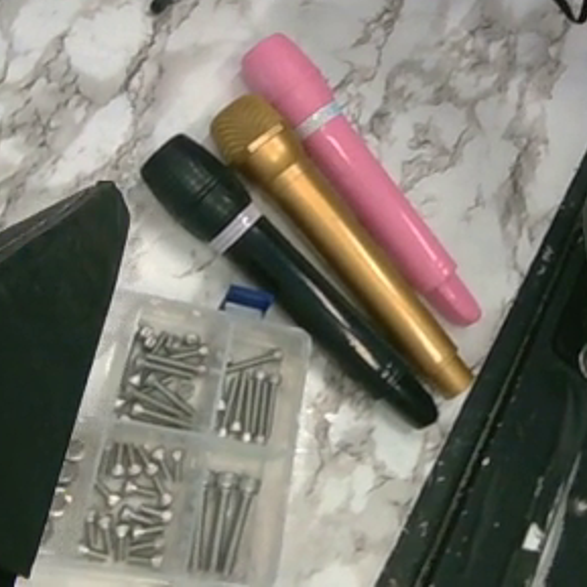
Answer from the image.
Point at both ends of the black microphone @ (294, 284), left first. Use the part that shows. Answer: (158, 151) and (435, 420)
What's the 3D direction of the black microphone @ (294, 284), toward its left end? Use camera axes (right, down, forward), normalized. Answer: x=-0.71, y=-0.68, z=-0.19
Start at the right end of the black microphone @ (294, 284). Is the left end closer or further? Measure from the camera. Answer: closer
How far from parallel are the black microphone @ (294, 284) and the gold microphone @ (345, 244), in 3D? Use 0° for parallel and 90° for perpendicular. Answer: 7°
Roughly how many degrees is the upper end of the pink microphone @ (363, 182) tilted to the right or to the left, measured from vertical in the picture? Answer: left by 36°
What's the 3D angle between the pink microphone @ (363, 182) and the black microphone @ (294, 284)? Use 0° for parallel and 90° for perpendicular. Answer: 10°
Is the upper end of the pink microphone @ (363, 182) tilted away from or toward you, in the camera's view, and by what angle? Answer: toward by 3°
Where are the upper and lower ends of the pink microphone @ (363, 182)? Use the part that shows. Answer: (261, 42) and (468, 326)
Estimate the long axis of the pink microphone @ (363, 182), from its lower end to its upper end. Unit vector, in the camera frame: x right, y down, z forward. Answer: x=-0.60, y=-0.80, z=-0.11
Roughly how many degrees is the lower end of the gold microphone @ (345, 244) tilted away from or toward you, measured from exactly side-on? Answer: away by 7°
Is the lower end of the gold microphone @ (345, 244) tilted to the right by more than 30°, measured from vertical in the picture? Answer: yes
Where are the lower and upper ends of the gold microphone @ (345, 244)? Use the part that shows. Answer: (465, 389) and (229, 104)
